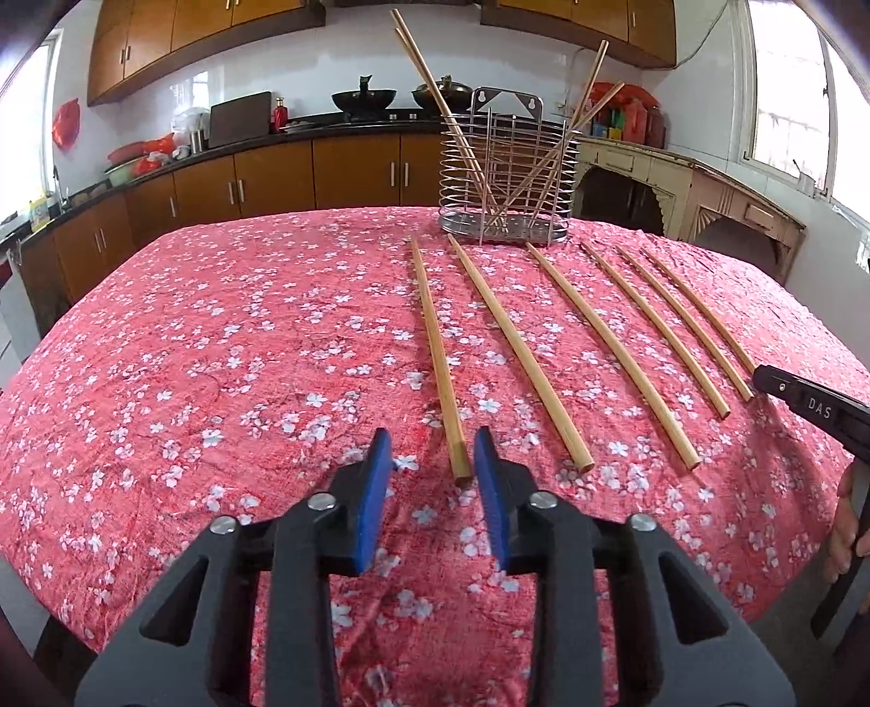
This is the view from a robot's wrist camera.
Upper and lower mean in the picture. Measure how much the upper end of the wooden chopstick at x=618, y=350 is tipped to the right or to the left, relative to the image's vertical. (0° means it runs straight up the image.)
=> 37° left
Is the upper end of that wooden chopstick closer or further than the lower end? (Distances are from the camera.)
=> Further
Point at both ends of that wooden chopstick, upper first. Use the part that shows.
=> x=526, y=243 and x=695, y=467
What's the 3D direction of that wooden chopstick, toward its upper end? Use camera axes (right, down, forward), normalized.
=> (-0.11, -0.62, 0.78)
